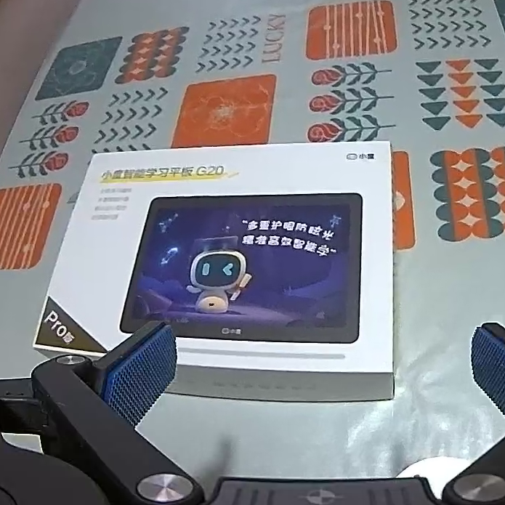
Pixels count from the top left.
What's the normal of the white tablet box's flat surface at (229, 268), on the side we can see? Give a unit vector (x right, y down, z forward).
[-0.21, -0.44, -0.87]
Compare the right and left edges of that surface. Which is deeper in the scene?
The left edge
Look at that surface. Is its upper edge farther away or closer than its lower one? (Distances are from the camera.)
Farther away
